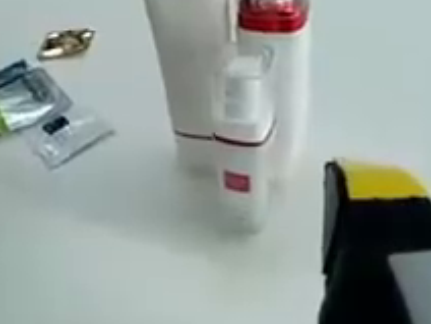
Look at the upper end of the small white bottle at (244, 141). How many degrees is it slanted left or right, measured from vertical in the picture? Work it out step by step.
Ends: upper (240, 51); lower (243, 231)
Result: left by 1 degree

